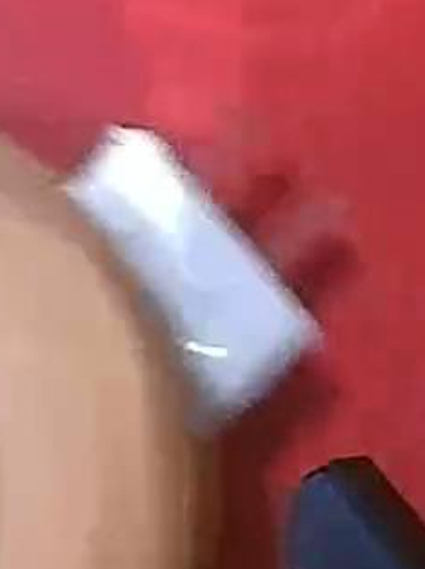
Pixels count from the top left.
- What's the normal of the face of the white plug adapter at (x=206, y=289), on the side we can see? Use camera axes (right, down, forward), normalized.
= (0.18, -0.07, -0.98)
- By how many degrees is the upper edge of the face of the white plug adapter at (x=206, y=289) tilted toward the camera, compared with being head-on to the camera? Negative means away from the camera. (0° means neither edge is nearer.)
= -4
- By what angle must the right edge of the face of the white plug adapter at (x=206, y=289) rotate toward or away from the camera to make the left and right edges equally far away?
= turn it toward the camera by 10 deg
